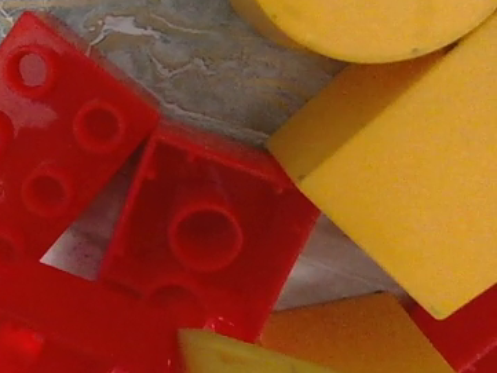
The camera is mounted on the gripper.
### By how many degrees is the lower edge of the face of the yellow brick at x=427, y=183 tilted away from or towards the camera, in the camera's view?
away from the camera by 18 degrees

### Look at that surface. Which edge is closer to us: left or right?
the left edge

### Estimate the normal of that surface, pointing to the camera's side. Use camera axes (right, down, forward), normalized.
(0.13, 0.29, -0.95)

